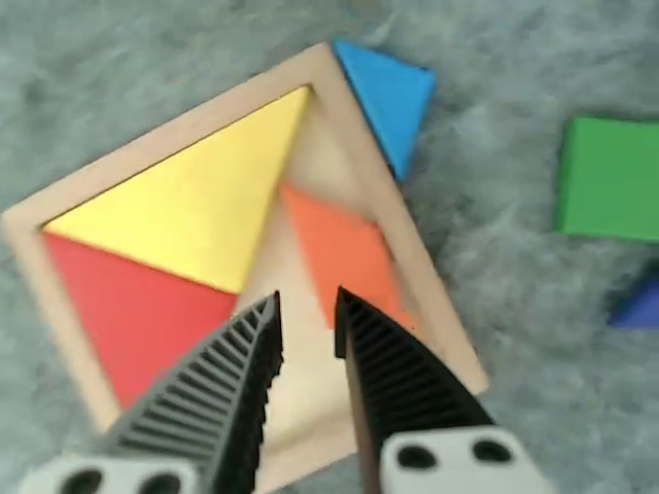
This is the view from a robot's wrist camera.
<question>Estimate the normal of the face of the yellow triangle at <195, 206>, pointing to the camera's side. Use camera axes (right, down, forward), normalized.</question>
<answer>(-0.07, 0.08, -0.99)</answer>
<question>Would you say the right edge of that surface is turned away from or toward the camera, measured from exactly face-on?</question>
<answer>Toward.</answer>
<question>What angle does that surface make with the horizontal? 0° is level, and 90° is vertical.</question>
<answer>3 degrees.</answer>
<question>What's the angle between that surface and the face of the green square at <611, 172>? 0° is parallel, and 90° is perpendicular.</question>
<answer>9 degrees.</answer>
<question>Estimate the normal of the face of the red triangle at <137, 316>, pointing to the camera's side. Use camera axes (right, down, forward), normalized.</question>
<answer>(-0.08, 0.03, -1.00)</answer>
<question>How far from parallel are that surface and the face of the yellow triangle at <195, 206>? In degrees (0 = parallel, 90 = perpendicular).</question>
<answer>3 degrees.</answer>
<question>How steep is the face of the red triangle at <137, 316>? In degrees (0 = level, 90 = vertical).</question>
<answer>1 degree.</answer>
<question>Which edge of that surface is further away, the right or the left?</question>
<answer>Left.</answer>
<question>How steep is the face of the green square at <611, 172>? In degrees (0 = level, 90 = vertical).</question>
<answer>7 degrees.</answer>
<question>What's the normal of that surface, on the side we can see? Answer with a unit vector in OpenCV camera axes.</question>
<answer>(-0.22, 0.03, -0.97)</answer>
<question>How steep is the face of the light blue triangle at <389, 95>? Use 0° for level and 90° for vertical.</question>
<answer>8 degrees.</answer>
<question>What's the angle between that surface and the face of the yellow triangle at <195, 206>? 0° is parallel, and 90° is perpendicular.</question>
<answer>8 degrees.</answer>
